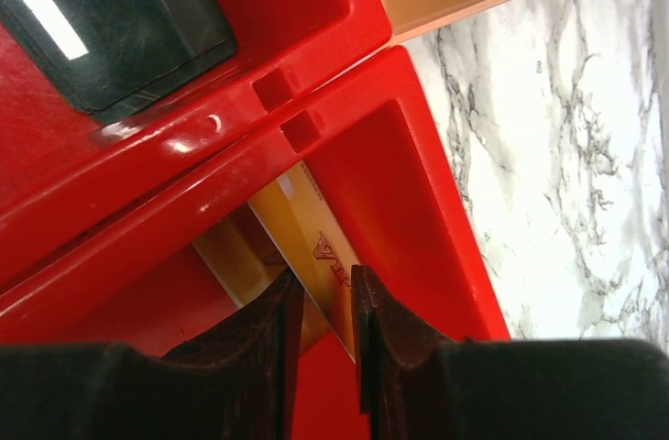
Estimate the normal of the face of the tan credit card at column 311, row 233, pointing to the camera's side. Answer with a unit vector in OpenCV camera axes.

[0.78, -0.06, -0.62]

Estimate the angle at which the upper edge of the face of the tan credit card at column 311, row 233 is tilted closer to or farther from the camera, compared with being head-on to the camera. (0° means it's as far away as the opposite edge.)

4 degrees farther

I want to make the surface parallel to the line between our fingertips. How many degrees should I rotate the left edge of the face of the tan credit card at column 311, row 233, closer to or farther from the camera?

turn it 53 degrees farther from the camera

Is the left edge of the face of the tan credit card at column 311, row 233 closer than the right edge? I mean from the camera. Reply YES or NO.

YES

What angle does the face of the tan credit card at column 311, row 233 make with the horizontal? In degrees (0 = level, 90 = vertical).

26 degrees

